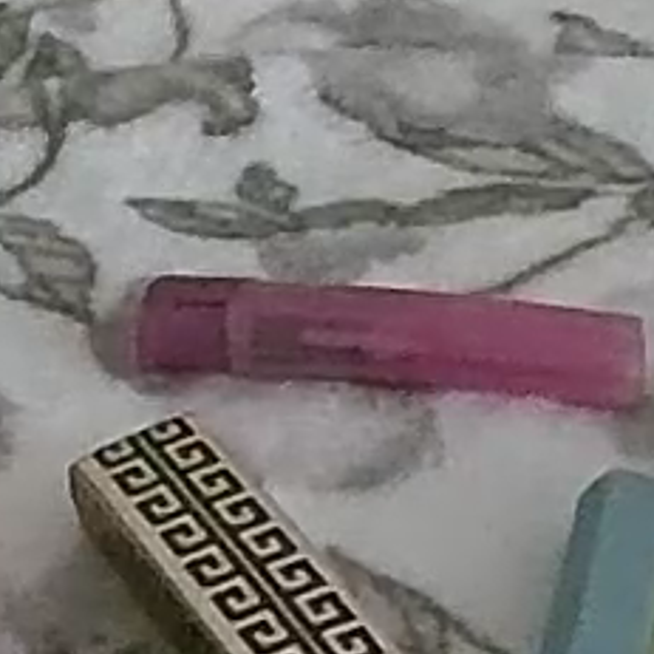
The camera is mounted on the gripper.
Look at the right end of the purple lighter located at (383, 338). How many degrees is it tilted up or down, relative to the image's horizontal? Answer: 5 degrees down
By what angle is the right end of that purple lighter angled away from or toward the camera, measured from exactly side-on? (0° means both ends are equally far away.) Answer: 2 degrees toward
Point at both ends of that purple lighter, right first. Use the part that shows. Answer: (642, 367) and (123, 323)
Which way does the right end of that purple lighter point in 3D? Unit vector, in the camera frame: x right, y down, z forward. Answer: (1.00, 0.06, -0.06)
